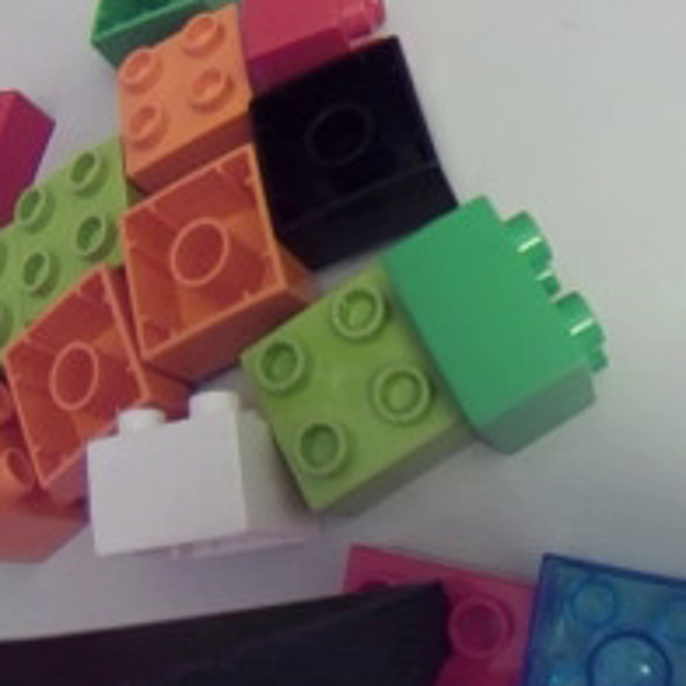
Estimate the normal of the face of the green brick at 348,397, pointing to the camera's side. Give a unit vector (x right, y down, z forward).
(-0.36, -0.27, -0.89)
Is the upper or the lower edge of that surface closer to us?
Lower
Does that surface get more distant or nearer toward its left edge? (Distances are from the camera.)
More distant
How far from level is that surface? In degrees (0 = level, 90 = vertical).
1 deg
